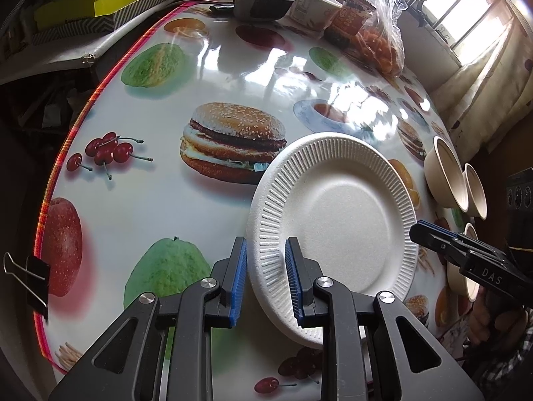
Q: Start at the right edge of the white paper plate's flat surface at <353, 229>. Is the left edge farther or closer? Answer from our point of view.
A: Closer
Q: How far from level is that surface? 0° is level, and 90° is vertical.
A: 6°
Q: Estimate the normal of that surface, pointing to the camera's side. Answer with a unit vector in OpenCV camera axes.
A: (0.30, -0.21, -0.93)
